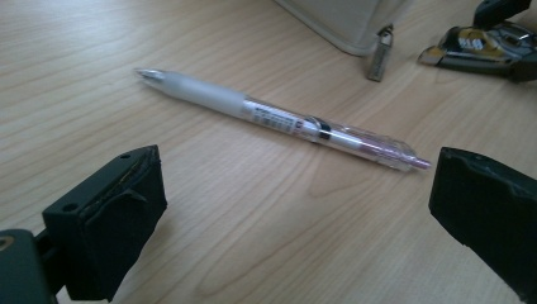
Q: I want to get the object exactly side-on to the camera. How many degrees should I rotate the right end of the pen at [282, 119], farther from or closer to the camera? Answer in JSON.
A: {"turn": "closer", "degrees": 5}
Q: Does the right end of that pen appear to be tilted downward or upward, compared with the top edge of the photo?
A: down
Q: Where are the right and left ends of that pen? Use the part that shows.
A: [429, 166] and [135, 72]
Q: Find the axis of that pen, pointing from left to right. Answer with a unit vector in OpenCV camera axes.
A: [0.95, 0.29, 0.06]
